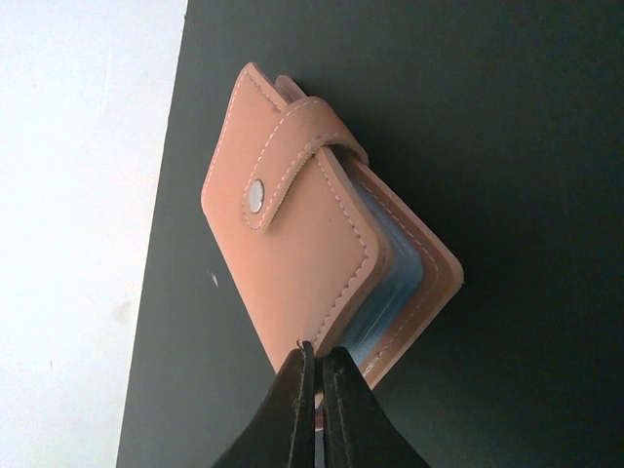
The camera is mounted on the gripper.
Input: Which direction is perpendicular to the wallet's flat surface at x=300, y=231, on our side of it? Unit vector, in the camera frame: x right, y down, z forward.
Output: (-0.80, -0.05, -0.60)
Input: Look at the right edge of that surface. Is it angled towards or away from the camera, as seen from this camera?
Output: towards
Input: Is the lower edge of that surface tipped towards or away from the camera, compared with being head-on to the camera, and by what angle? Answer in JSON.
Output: {"direction": "towards", "degrees": 5}
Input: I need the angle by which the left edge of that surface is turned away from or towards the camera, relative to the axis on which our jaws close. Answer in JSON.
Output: {"direction": "away", "degrees": 52}
